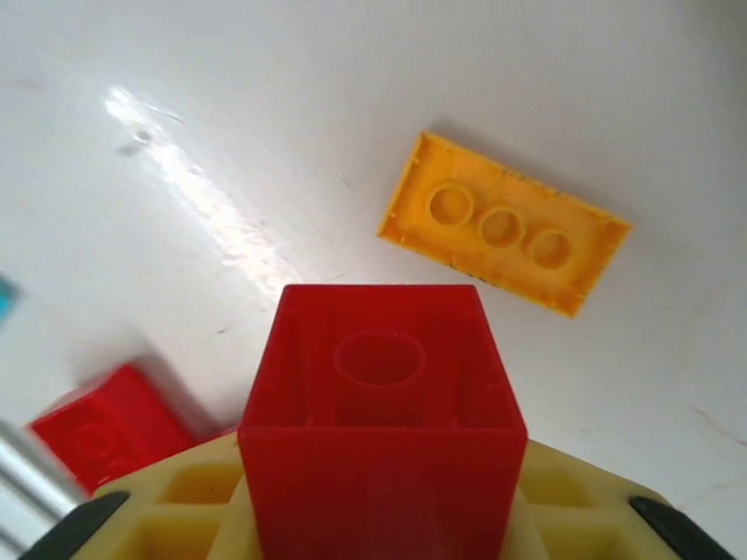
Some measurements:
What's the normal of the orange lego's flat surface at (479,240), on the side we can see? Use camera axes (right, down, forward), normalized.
(0.01, 0.20, -0.98)
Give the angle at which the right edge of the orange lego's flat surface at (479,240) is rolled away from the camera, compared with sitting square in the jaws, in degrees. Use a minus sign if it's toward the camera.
1
